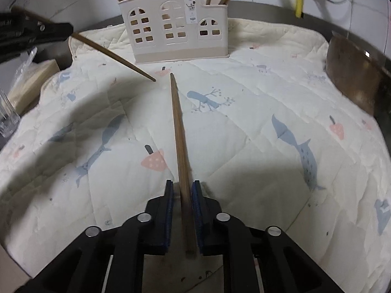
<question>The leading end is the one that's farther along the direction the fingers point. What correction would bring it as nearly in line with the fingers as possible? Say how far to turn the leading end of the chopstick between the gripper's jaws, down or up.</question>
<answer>Turn it 33° down</answer>
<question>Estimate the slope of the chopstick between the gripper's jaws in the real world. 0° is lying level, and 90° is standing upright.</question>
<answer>1°</answer>
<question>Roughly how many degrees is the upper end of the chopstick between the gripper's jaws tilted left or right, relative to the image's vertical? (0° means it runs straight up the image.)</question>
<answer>6° left</answer>
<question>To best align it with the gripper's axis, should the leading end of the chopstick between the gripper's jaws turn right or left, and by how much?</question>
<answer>Turn it 5° right</answer>
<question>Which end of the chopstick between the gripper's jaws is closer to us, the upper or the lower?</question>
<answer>Lower</answer>
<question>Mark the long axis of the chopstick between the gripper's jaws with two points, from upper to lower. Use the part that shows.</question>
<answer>(173, 72) and (192, 256)</answer>
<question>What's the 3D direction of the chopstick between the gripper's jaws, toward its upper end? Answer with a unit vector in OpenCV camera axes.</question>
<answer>[-0.13, -0.75, 0.65]</answer>
